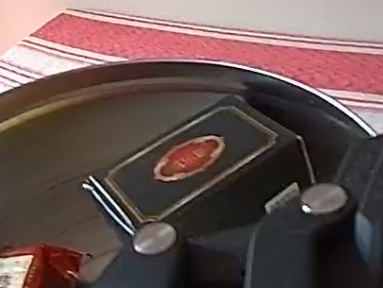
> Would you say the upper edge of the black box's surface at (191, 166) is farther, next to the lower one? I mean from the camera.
yep
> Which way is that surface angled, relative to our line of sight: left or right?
left
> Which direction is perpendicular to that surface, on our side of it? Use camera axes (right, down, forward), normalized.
x=-0.25, y=-0.74, z=-0.62
